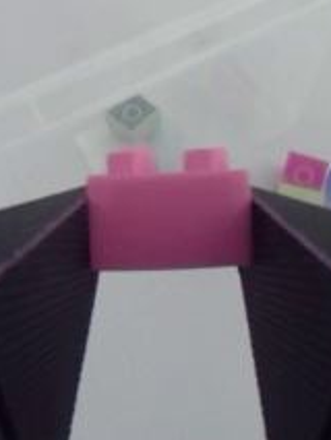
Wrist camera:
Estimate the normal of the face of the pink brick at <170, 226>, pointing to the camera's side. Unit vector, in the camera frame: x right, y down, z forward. (-0.05, 0.16, -0.98)
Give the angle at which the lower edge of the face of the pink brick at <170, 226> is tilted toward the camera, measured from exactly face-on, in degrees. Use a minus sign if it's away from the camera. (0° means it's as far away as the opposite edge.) -10
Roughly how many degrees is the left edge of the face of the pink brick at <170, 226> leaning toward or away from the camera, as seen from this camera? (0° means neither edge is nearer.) Away by 2°
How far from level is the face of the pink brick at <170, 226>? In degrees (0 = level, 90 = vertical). 34°
